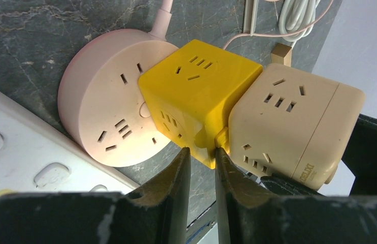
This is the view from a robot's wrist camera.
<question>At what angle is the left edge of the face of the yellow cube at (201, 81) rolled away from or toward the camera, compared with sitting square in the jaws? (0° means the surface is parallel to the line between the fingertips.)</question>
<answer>Away by 7°.</answer>
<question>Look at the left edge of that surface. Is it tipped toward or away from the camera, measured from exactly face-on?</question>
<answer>Away.</answer>
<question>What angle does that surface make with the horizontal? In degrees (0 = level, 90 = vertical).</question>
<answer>88°.</answer>
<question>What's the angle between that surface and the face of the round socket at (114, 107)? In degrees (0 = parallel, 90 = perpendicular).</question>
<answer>86°.</answer>
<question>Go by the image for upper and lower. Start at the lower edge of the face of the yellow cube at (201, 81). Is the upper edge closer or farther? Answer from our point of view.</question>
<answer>Farther.</answer>
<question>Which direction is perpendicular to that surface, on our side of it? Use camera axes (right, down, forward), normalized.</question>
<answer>(-0.17, -0.59, -0.79)</answer>
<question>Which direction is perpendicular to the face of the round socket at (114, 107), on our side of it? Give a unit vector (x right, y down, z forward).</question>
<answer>(0.71, 0.42, -0.56)</answer>
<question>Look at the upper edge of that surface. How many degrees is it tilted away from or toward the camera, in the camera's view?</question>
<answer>Toward by 26°.</answer>
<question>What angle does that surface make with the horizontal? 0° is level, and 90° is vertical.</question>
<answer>2°.</answer>
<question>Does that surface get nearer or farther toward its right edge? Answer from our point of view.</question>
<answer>Farther.</answer>
